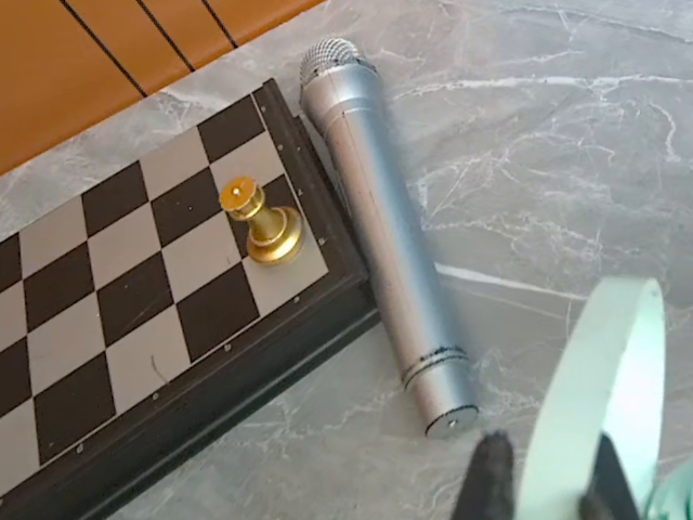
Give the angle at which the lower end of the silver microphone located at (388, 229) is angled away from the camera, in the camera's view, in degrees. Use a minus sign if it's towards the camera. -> -36
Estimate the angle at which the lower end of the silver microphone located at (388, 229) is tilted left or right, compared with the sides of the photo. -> 20 deg right
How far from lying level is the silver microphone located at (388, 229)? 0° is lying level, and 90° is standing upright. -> 4 deg
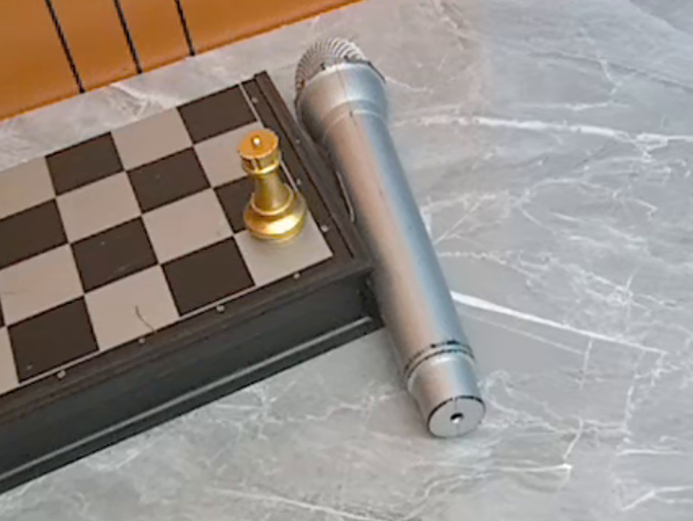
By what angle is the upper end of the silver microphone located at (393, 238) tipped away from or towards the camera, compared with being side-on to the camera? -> 45 deg away from the camera
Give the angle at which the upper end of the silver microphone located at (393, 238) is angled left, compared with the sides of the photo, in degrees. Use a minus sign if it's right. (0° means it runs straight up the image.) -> 19
